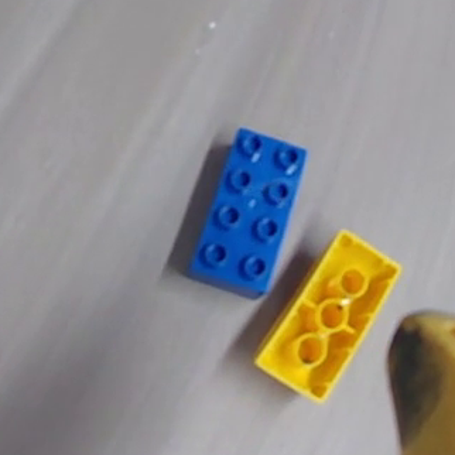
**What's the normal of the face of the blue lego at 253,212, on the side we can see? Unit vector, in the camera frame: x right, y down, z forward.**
[0.17, -0.27, -0.95]

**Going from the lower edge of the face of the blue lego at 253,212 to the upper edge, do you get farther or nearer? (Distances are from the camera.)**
farther

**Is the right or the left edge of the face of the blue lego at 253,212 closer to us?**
left

